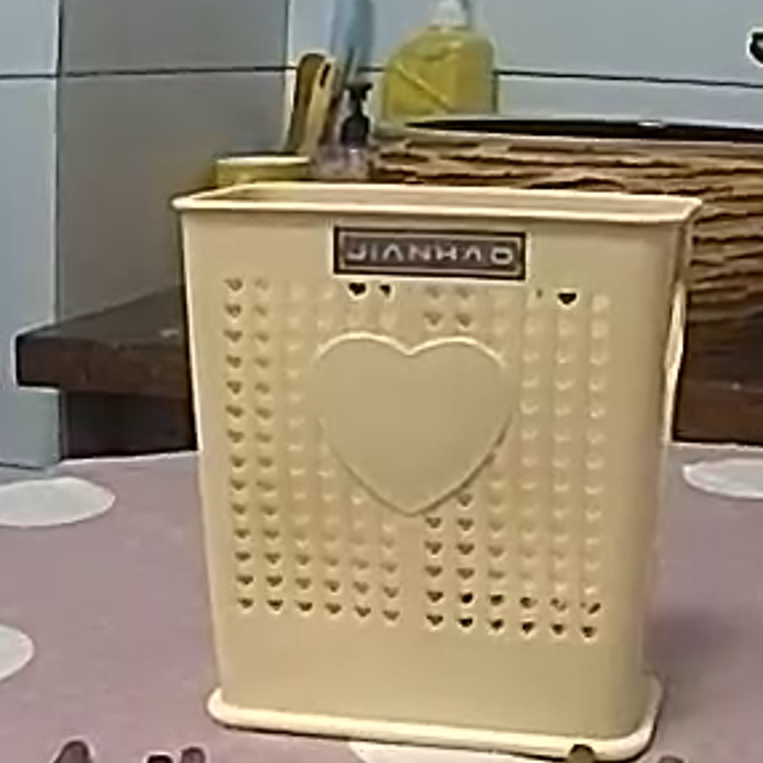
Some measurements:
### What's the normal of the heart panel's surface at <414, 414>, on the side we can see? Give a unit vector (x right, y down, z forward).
(-0.24, 0.23, -0.94)

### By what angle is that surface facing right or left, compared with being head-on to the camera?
Left by 13°.

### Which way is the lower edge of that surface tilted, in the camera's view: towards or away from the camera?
Away from the camera.

